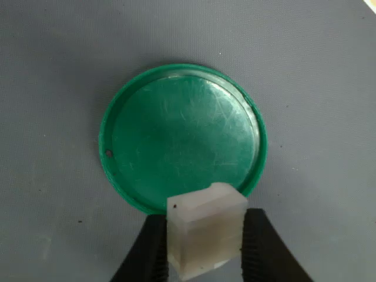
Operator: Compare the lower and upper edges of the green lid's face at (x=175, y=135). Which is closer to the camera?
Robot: the upper edge
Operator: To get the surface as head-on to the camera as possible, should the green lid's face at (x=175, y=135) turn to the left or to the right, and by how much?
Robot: turn it 3 degrees to the right
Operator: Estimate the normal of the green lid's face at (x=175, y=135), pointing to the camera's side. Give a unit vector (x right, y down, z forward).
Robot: x=-0.01, y=0.33, z=-0.95
